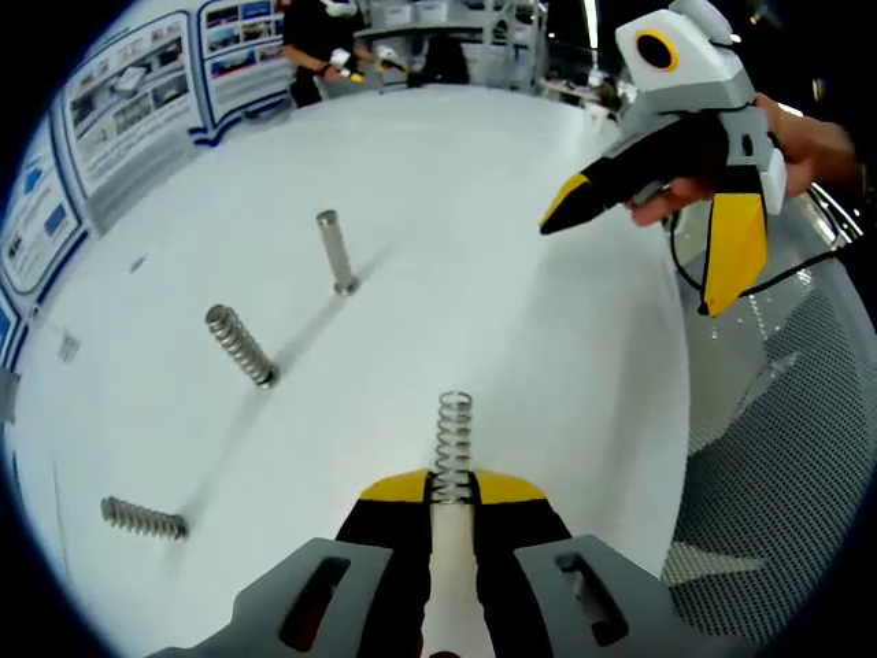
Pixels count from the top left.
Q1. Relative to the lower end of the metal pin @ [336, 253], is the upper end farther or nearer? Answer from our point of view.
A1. nearer

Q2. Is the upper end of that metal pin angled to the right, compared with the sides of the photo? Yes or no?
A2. no

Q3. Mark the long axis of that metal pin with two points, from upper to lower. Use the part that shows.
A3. [324, 211] and [350, 294]

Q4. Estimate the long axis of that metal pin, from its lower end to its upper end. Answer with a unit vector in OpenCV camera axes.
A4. [0.00, -0.58, -0.81]

